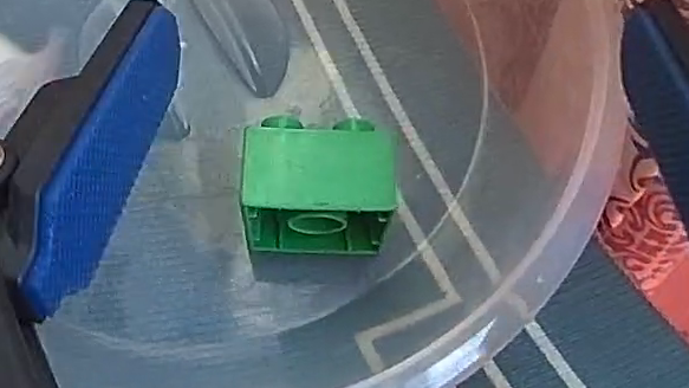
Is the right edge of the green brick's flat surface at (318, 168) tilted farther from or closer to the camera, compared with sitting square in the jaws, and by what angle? farther by 5°
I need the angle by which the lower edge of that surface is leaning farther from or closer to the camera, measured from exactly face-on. closer by 24°
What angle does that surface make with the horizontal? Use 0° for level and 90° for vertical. 3°
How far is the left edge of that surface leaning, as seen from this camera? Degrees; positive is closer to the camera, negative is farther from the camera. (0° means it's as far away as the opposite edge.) 0
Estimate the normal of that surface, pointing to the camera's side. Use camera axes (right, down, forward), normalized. [0.03, -0.37, -0.93]
